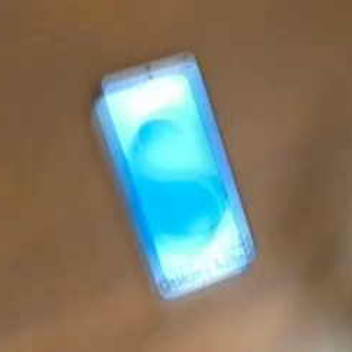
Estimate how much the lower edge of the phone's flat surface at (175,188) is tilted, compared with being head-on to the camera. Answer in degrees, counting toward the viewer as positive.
3
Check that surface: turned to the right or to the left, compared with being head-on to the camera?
right
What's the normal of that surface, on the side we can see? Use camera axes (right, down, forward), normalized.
(0.18, -0.07, -0.98)
